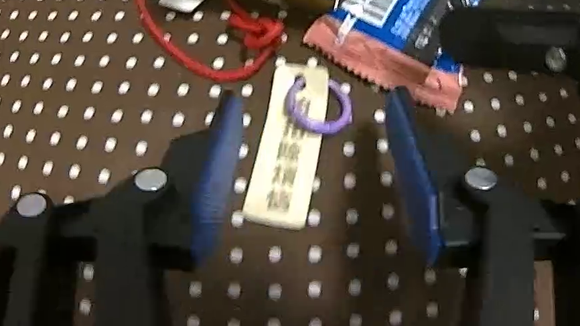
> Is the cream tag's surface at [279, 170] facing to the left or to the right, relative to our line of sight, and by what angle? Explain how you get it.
Normal (right, down, forward): [0.00, -0.32, -0.95]
Result: To the left by 1 degree
